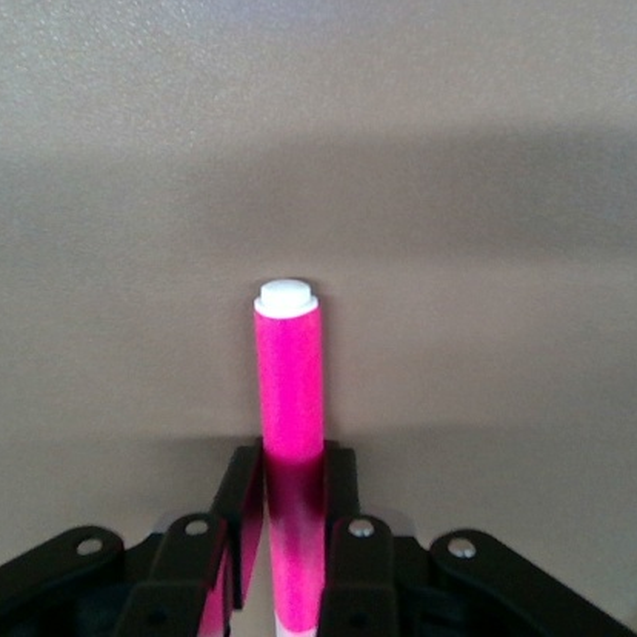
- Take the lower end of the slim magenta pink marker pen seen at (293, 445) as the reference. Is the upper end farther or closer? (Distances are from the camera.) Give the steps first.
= Ends: upper (285, 280); lower (302, 636)
Axis, lower to upper (right, down, forward): x=-0.03, y=-0.94, z=-0.35
Result: Closer.
